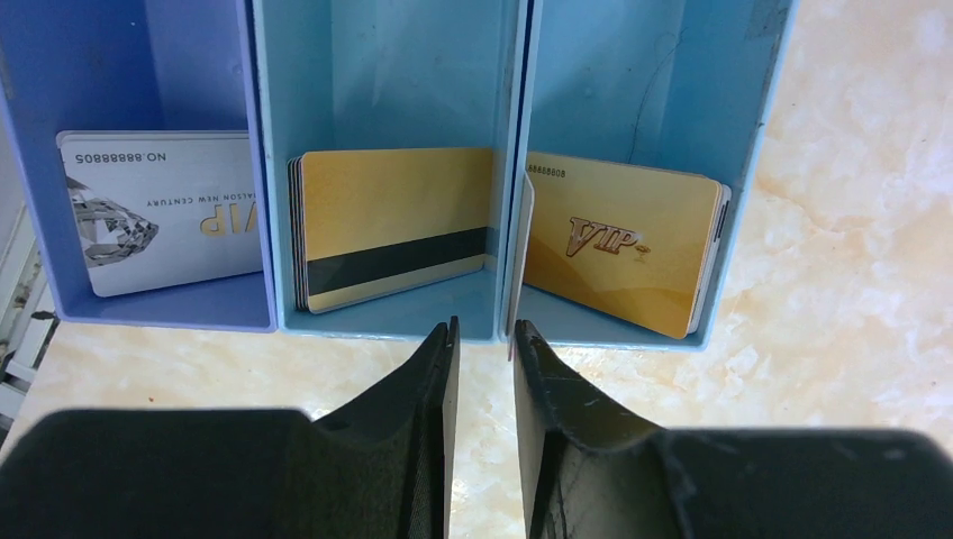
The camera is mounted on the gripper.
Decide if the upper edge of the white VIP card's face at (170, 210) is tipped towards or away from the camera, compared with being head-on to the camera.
Towards the camera.
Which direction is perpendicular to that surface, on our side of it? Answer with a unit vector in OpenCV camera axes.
x=0.59, y=0.33, z=-0.74
